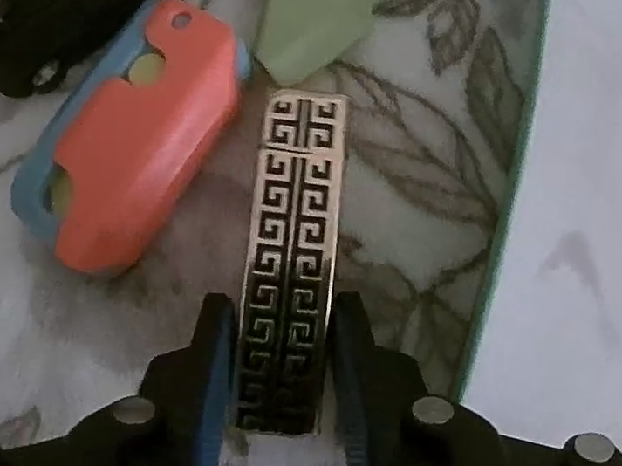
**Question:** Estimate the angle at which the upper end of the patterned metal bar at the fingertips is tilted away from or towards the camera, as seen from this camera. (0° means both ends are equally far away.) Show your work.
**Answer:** Ends: upper (305, 91); lower (273, 434)
Axis, lower to upper (right, down, forward): (0.09, -0.99, 0.08)
Result: Away from the camera by 1 deg

